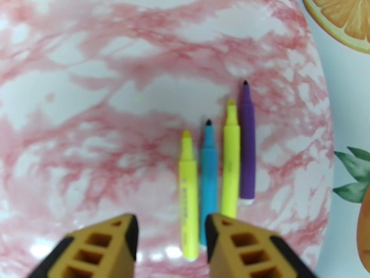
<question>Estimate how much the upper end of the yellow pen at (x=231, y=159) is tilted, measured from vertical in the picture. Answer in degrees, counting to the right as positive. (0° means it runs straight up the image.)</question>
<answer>1</answer>
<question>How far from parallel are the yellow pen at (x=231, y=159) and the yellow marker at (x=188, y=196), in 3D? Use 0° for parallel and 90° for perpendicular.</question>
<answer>5 degrees.</answer>
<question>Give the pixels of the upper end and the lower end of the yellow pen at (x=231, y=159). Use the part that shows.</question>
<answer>(x=230, y=99) and (x=229, y=218)</answer>
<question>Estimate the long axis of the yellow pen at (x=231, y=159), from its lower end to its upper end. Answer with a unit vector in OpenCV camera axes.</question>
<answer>(0.02, -0.99, 0.12)</answer>
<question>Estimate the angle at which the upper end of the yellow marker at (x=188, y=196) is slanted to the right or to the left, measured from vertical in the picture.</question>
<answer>2 degrees to the left.</answer>
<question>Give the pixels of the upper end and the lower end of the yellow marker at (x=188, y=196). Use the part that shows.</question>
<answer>(x=185, y=130) and (x=190, y=260)</answer>
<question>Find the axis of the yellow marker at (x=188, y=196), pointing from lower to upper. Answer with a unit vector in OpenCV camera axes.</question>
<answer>(-0.05, -1.00, 0.07)</answer>
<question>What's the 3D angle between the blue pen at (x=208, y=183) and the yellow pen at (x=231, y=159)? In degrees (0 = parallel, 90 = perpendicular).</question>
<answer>2 degrees.</answer>
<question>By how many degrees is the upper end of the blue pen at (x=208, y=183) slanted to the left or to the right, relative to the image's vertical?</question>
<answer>3 degrees to the right.</answer>
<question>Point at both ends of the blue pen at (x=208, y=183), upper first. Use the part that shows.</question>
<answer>(x=210, y=119) and (x=203, y=245)</answer>
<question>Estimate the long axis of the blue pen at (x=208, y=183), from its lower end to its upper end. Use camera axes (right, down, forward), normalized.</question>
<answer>(0.03, -1.00, 0.09)</answer>
